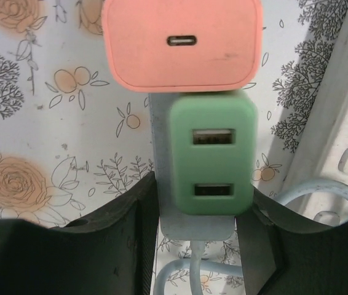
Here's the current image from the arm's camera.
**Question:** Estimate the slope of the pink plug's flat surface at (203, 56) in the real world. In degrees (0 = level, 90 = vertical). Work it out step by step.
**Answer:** Normal (right, down, forward): (-0.10, 0.36, -0.93)
Up: (-0.01, 0.38, -0.93)
Result: 5 degrees

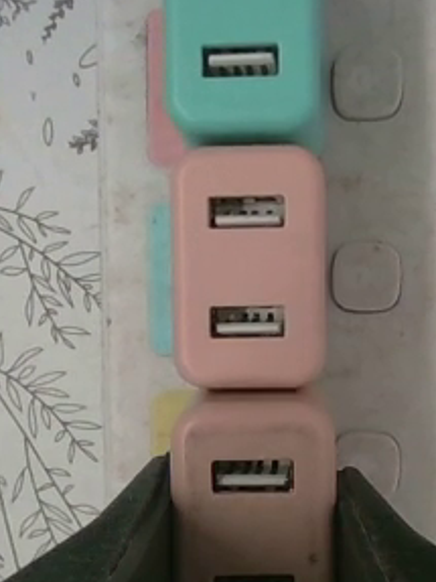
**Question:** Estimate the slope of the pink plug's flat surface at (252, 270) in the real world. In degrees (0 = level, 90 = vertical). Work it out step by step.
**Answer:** Normal (right, down, forward): (-0.10, -0.07, -0.99)
Up: (-0.11, -0.03, -0.99)
Result: 3 degrees

